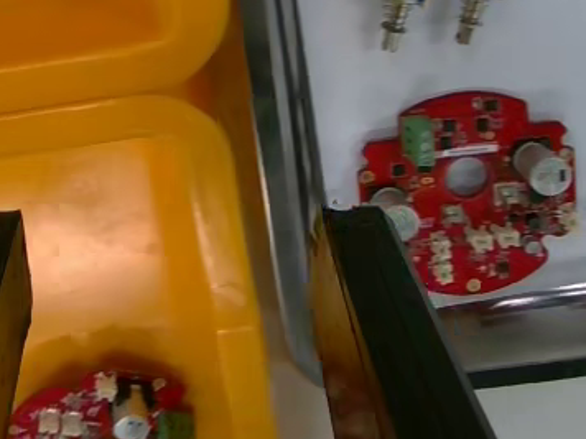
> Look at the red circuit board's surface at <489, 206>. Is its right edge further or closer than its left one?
Further.
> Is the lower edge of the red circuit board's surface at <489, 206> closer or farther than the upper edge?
Farther.
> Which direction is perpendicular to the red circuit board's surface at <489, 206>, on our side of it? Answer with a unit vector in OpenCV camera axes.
x=0.15, y=0.50, z=-0.85
